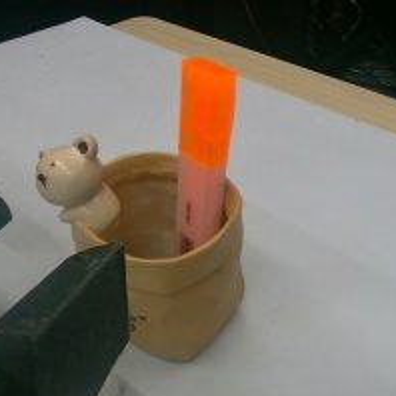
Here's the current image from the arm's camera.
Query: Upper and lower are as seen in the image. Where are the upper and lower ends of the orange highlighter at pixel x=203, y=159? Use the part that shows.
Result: x=210, y=59 and x=196, y=253
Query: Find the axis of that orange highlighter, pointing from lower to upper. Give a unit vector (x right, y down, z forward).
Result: [0.06, -0.85, -0.51]
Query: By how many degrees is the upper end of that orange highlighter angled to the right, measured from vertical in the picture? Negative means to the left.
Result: 4
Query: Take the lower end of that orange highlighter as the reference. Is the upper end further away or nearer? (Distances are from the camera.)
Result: nearer
